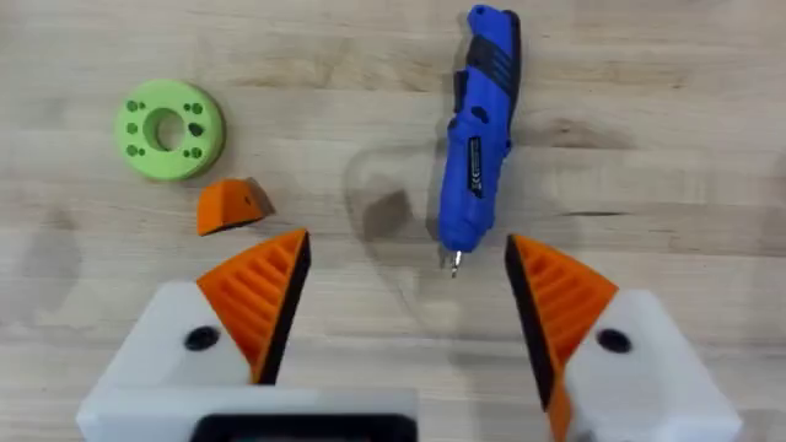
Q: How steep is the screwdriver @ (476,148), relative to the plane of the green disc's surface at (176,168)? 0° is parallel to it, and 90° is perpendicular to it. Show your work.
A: Ends: upper (503,7); lower (451,276)
Axis, lower to upper (right, down, forward): (0.19, -0.98, -0.04)
Other normal: (-0.04, 0.08, -1.00)
Result: 2 degrees
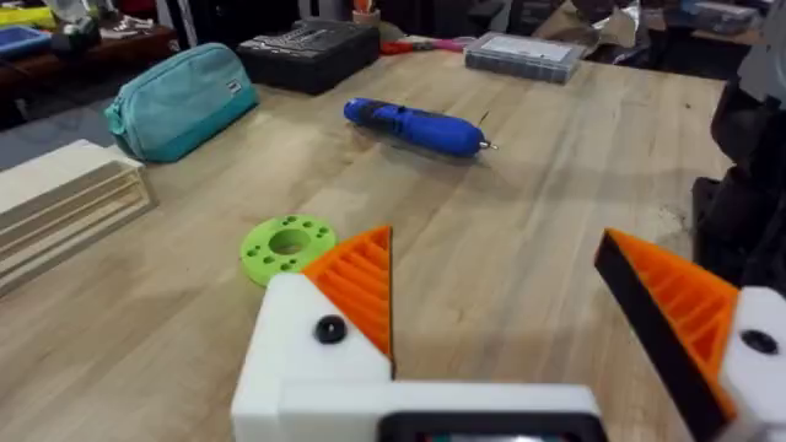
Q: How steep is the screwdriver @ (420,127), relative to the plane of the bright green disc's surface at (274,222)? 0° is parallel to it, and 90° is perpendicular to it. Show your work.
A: Ends: right (495,150); left (345,105)
Axis, left to right (right, down, forward): (0.82, 0.35, -0.46)
Other normal: (-0.01, -0.79, -0.61)
Result: 0 degrees
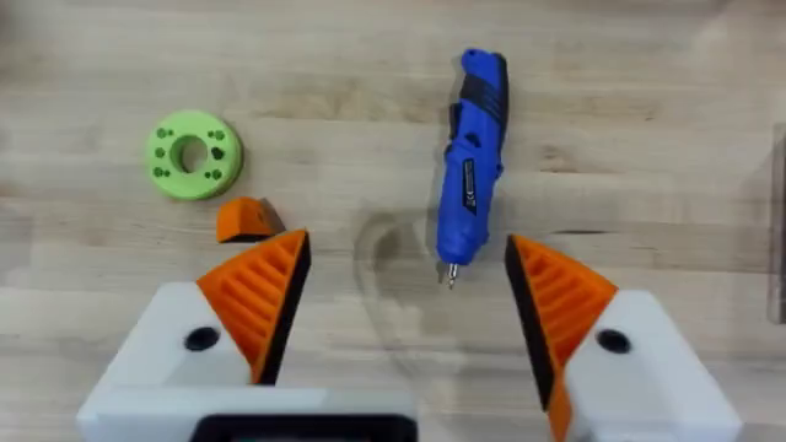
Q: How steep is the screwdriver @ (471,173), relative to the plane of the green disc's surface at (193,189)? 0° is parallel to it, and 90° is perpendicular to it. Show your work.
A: Ends: lower (449,288); upper (494,50)
Axis, upper to lower (right, down, forward): (-0.20, 0.98, -0.08)
Other normal: (-0.05, -0.06, -1.00)
Result: 2 degrees
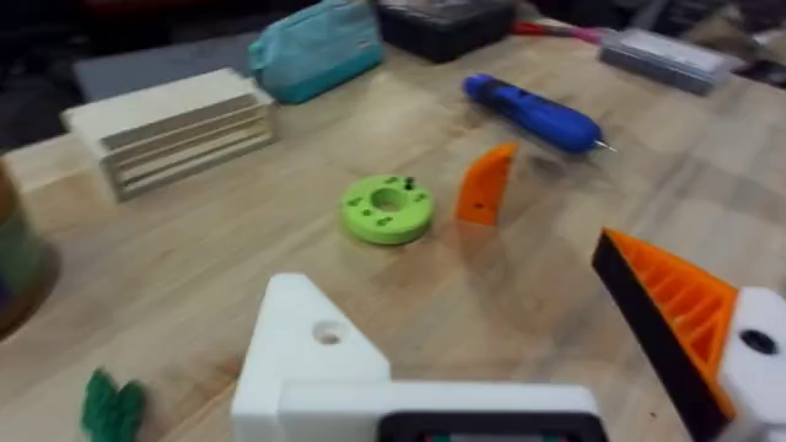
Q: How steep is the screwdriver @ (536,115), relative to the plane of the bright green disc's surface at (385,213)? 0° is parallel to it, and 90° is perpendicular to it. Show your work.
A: Ends: left (465,79); right (613,152)
Axis, right to left (right, down, forward): (-0.63, -0.53, 0.56)
Other normal: (0.05, -0.75, -0.66)
Result: 0 degrees
